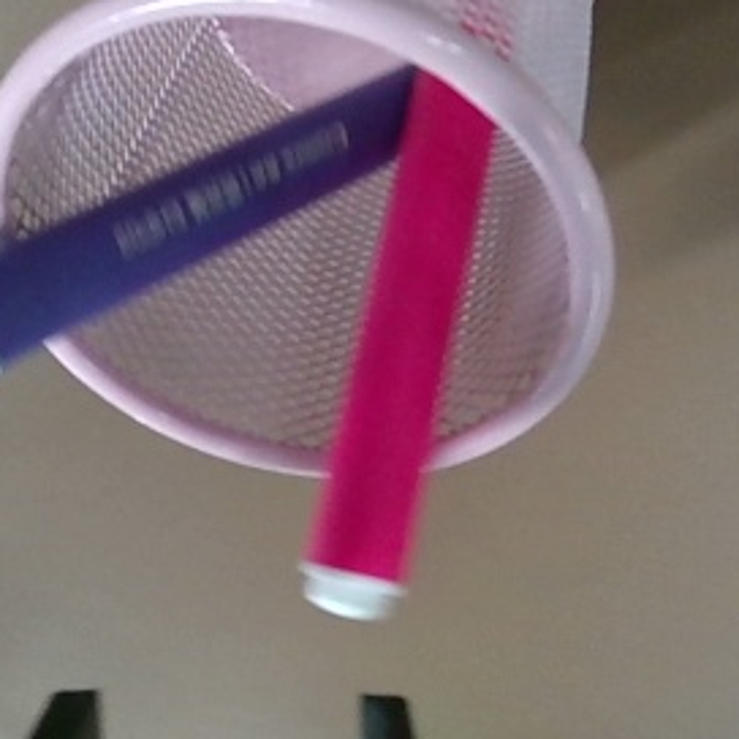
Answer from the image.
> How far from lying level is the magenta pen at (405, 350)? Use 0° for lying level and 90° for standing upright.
55 deg
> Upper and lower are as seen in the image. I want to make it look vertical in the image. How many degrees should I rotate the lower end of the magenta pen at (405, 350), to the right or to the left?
turn it 12 deg to the right
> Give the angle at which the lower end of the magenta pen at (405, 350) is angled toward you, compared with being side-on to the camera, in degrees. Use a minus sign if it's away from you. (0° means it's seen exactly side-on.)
10
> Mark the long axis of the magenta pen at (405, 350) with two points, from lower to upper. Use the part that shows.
(346, 615) and (464, 81)
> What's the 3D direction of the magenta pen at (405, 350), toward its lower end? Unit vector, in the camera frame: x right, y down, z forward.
x=-0.22, y=0.97, z=-0.13
